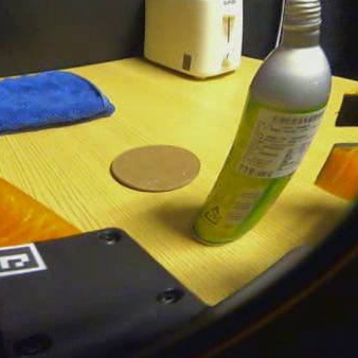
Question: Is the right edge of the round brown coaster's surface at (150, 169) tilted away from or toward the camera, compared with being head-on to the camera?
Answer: away from the camera

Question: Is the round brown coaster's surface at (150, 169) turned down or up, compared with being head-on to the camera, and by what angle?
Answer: up by 56°

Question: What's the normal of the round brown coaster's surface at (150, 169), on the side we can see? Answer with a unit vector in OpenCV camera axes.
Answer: (0.18, -0.80, -0.57)

